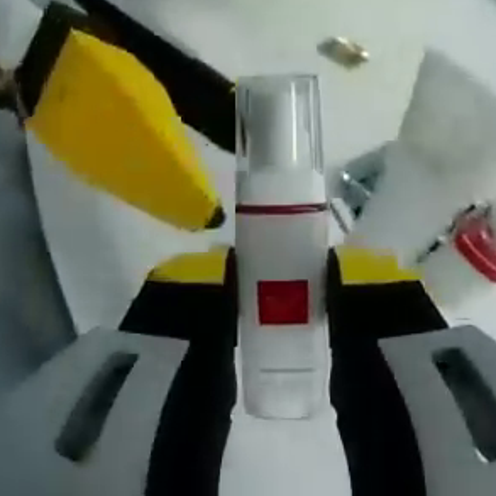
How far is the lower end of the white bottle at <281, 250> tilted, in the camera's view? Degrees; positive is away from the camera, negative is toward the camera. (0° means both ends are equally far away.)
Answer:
15
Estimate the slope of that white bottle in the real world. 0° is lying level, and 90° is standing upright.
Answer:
38 degrees
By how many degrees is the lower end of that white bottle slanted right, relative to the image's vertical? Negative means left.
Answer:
2
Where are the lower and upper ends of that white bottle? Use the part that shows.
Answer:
<287, 419> and <276, 76>
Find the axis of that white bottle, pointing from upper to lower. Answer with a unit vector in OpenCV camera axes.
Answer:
[0.03, 0.98, 0.20]
